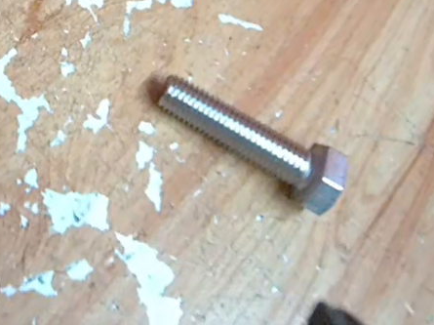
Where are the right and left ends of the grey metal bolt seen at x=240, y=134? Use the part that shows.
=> x=342, y=193 and x=151, y=81
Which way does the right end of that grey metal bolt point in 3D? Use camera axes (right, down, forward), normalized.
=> x=0.85, y=0.47, z=0.22
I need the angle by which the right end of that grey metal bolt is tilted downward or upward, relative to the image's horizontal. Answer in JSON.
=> {"direction": "down", "degrees": 30}
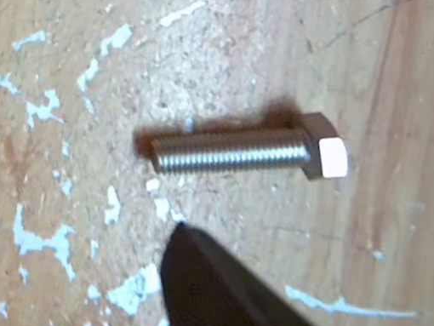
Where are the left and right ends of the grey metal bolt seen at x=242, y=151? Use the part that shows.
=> x=151, y=155 and x=346, y=146
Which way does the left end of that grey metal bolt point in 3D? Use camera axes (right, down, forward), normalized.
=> x=-0.95, y=0.13, z=-0.30
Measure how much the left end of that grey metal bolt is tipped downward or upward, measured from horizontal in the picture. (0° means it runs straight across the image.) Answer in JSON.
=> {"direction": "down", "degrees": 3}
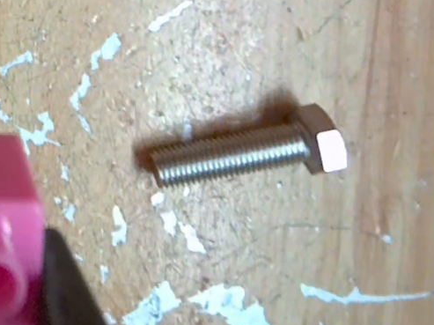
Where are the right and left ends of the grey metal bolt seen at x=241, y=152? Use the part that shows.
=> x=342, y=134 and x=151, y=168
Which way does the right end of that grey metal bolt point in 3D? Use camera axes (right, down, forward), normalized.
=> x=0.94, y=-0.24, z=0.25
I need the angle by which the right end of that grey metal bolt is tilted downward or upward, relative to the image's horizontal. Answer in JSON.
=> {"direction": "up", "degrees": 10}
